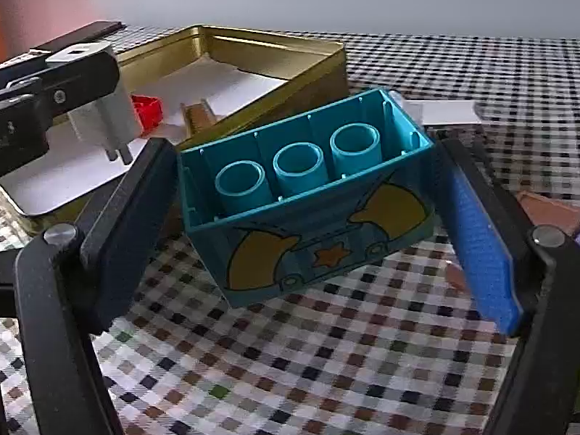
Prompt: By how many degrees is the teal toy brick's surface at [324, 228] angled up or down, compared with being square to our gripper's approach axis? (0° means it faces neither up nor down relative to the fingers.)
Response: 6 deg down.

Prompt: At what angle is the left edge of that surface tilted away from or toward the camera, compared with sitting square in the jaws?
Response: 15 deg toward.

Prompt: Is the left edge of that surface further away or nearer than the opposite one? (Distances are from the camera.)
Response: Nearer.

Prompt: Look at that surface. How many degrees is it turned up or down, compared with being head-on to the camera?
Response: 48 deg down.

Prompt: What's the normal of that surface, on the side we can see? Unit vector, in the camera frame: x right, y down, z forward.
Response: [0.24, 0.69, -0.68]

